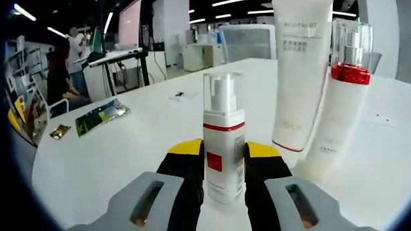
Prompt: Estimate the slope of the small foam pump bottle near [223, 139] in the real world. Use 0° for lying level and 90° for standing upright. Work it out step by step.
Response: Ends: lower [226, 203]; upper [221, 72]
Axis, upper to lower (right, down, forward): x=0.05, y=0.98, z=0.21
Up: x=-0.08, y=-0.85, z=-0.51
Result: 71 deg

